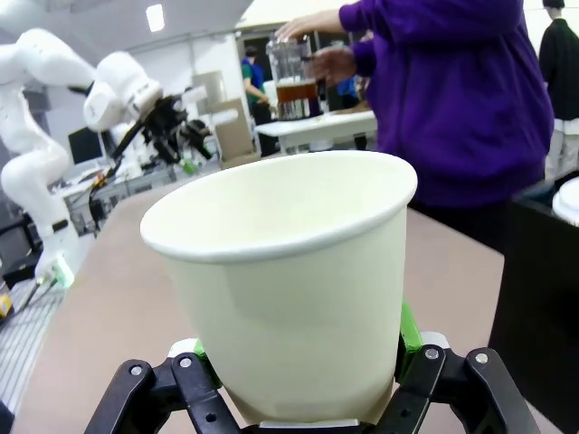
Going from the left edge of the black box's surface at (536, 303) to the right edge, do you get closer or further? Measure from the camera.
Closer.
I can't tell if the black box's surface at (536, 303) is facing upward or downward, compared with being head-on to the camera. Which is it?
Downward.
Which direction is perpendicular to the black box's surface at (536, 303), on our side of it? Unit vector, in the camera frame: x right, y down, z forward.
(-0.92, 0.30, -0.26)
